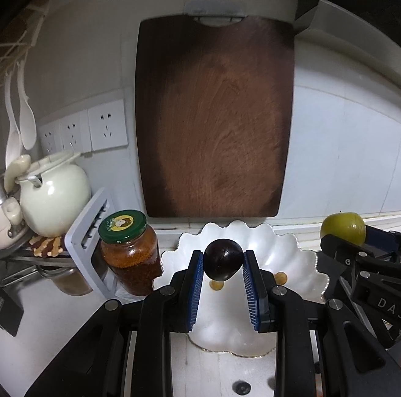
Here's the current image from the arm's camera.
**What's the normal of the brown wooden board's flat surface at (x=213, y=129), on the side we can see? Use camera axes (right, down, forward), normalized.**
x=-0.04, y=0.45, z=-0.89

